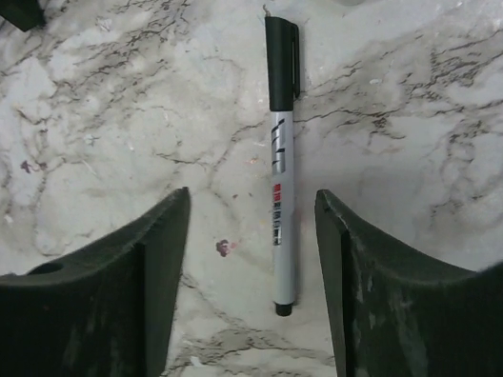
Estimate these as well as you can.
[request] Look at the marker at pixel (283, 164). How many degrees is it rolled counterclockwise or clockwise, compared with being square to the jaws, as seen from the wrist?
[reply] 0 degrees
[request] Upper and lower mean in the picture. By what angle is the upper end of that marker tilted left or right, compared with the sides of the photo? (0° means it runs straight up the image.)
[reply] 0 degrees
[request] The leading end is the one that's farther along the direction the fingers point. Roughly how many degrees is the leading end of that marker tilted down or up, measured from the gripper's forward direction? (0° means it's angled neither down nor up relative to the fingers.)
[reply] 48 degrees up
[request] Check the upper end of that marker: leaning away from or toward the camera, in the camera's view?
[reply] Toward the camera
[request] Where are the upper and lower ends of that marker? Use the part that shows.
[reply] (282, 16) and (284, 315)
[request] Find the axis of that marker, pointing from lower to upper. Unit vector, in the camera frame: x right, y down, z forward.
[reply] (-0.02, -0.97, -0.23)
